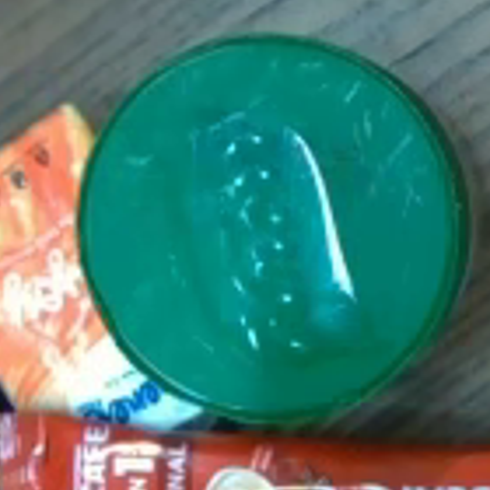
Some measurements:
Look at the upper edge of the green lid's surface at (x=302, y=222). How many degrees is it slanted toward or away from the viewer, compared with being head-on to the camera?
Toward by 5°.
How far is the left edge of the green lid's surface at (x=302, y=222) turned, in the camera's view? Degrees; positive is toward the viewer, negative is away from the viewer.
-15
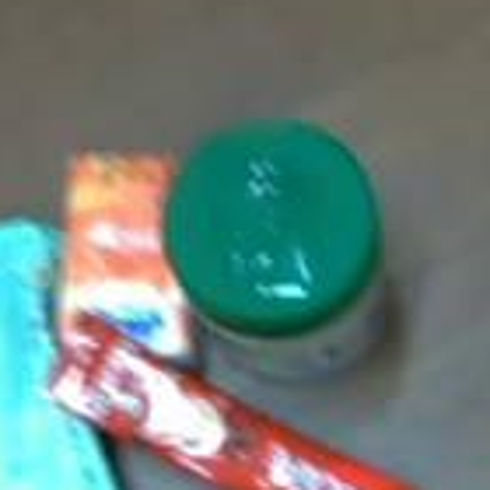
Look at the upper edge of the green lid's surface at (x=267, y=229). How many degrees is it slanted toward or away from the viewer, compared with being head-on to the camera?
Away by 17°.
